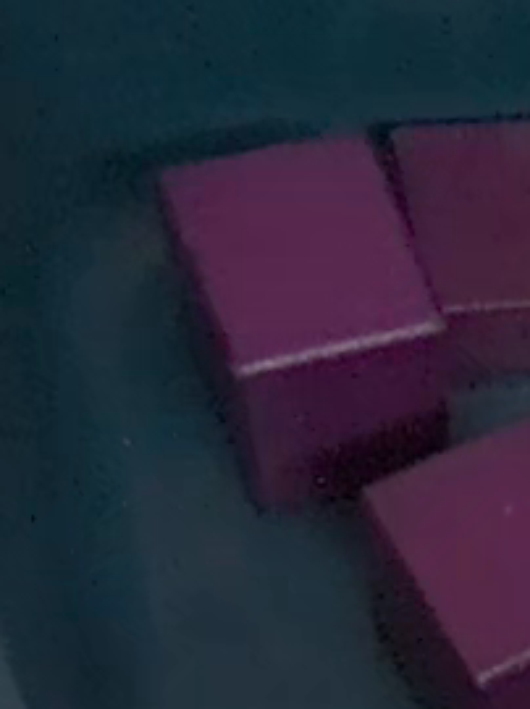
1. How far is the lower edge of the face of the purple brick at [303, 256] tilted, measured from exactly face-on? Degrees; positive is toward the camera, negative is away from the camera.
38
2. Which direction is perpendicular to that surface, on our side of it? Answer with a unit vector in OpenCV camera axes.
(-0.12, -0.58, -0.80)
